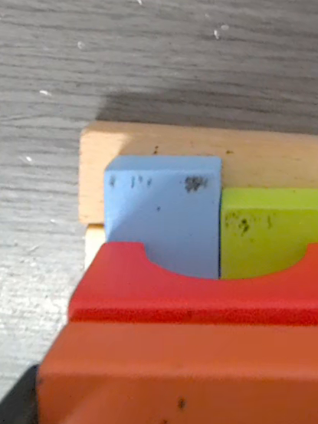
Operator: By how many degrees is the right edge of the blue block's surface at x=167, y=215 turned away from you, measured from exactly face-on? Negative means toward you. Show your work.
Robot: Normal (right, down, forward): (-0.16, 0.28, -0.94)
Result: -9
